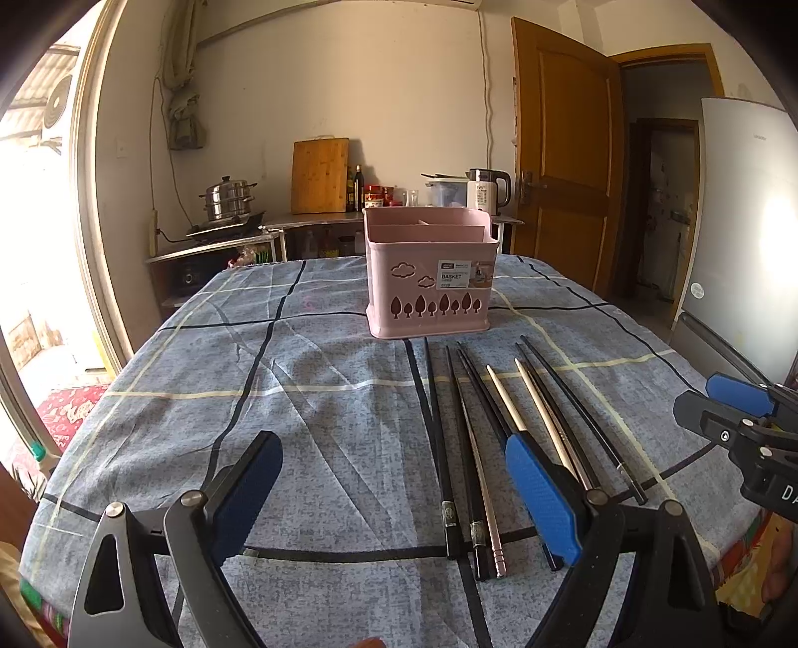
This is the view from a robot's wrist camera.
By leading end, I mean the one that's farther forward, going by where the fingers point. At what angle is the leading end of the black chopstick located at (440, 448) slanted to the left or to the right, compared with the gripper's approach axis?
To the right by 1 degree.
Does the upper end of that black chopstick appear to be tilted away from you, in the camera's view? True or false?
True.
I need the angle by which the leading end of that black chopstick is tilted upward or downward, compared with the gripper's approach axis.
Upward by 16 degrees.
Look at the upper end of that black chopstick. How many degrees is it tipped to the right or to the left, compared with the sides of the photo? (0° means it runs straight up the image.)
To the left by 7 degrees.
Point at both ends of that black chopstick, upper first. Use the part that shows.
(424, 337) and (453, 559)
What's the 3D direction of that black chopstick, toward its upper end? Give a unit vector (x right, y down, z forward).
(0.00, -0.45, 0.89)
